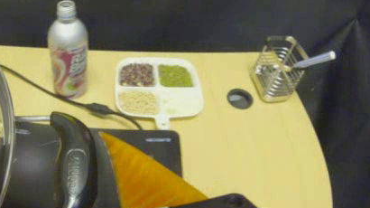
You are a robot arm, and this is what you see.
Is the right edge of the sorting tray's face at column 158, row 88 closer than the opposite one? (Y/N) N
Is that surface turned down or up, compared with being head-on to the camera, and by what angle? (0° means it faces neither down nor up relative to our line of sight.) 43° up
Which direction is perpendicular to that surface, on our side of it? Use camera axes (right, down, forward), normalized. x=0.19, y=-0.63, z=-0.75
